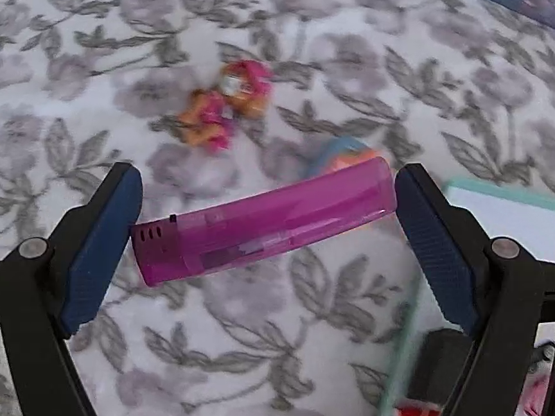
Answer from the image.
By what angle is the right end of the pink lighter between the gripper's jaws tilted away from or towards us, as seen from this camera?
7° away
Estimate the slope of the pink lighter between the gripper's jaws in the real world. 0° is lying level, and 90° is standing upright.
0°
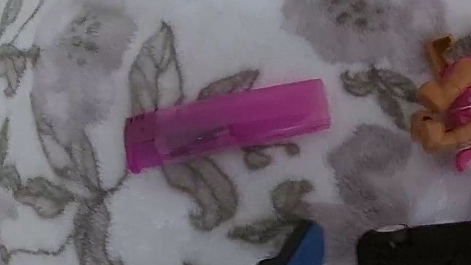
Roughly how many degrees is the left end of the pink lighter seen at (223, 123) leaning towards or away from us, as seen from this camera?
7° away
